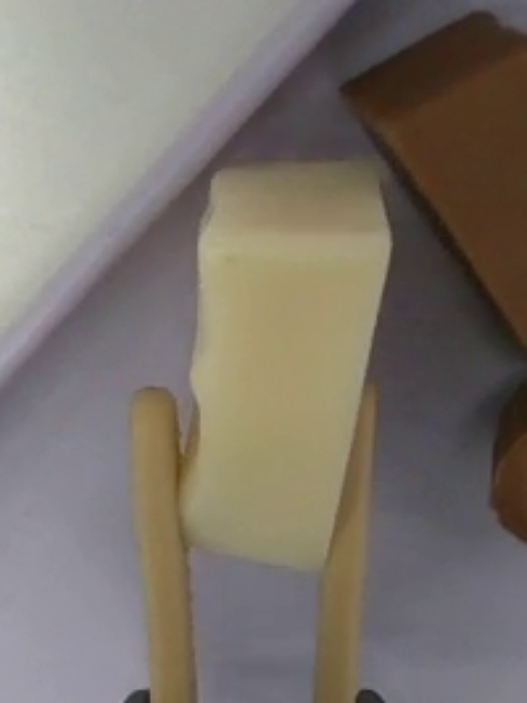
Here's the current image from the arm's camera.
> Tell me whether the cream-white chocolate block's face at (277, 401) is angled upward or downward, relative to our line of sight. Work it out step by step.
Normal (right, down, forward): x=-0.04, y=0.44, z=-0.90
Result: Down.
